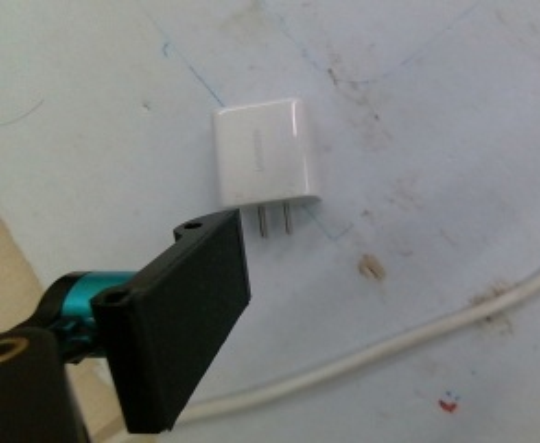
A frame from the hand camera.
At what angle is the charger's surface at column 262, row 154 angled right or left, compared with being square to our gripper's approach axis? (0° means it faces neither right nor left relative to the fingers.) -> 2 degrees left
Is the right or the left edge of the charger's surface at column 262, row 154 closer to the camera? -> right
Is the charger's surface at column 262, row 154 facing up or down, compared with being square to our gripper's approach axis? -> up
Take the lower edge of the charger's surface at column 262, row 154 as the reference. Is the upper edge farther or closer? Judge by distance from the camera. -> farther
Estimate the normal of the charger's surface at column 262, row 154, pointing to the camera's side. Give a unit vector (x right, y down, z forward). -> (-0.31, -0.10, -0.94)
